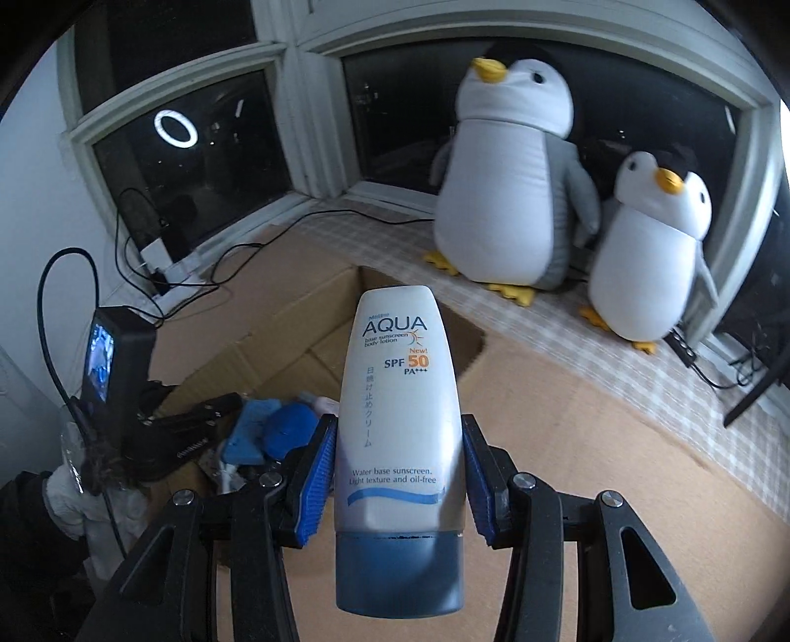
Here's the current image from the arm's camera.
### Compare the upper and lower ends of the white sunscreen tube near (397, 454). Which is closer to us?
The lower end.

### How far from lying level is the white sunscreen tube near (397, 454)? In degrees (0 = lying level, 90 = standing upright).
6 deg.

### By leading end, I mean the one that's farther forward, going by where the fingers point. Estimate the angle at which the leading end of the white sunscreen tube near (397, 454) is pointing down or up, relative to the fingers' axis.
40 deg up.

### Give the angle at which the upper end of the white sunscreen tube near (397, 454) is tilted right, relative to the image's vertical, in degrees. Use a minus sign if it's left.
-1

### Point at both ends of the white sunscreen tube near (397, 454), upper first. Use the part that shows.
(395, 286) and (399, 618)

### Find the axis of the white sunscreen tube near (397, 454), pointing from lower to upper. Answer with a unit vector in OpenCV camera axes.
x=-0.01, y=-0.78, z=0.63

